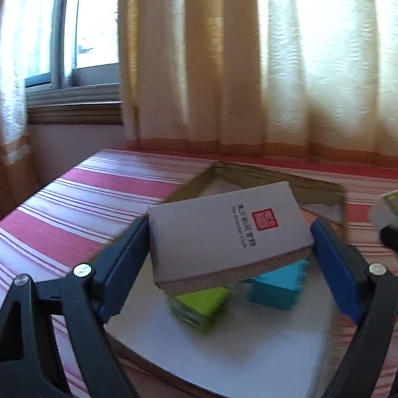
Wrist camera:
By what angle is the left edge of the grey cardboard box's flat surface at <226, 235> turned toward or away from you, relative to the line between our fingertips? 0 degrees
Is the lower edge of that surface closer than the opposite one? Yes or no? yes
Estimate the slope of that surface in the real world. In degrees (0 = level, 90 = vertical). 27 degrees
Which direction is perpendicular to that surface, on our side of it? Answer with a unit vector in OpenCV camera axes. (-0.08, -0.54, -0.84)
